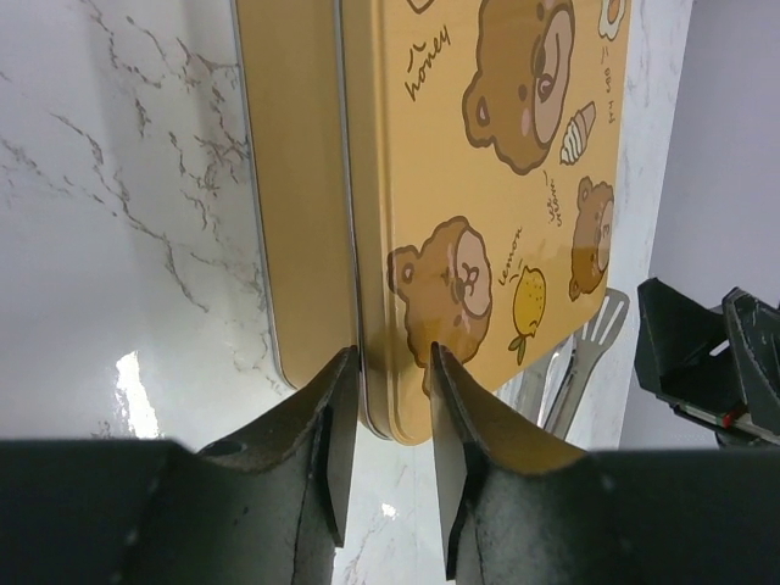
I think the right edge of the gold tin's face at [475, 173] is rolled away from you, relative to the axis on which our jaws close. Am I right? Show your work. Normal (right, down, forward): (0.73, 0.20, -0.65)
Line between the fingertips: (1.00, -0.01, -0.02)
Result: yes
